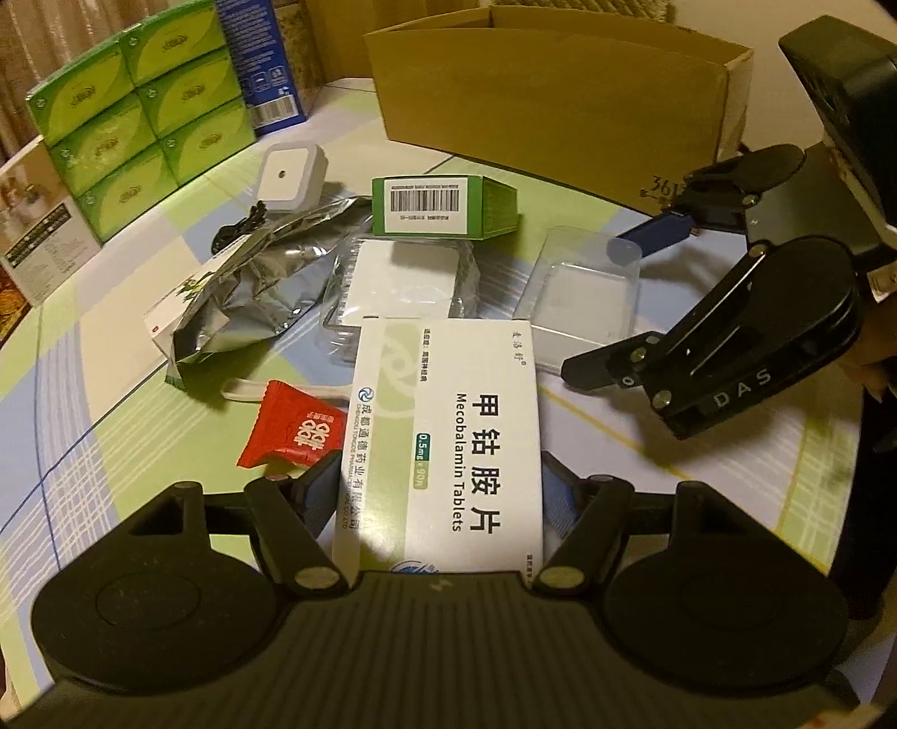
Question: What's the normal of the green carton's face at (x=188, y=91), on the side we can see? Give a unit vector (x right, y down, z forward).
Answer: x=0.73, y=0.53, z=-0.44

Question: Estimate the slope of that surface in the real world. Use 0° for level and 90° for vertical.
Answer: 87 degrees

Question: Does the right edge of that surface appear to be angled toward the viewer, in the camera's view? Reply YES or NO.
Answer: NO

